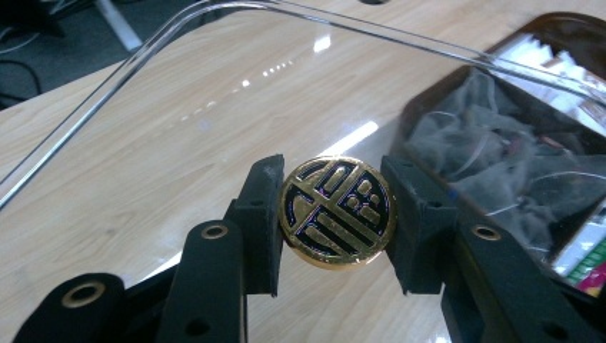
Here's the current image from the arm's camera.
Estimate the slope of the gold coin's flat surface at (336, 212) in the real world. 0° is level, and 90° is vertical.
8 degrees

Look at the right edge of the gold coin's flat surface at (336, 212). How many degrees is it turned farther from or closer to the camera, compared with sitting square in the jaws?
5 degrees closer

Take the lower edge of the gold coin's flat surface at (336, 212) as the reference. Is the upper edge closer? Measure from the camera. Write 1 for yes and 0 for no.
0

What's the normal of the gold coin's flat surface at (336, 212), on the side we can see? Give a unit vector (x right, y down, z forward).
[-0.08, -0.44, -0.89]

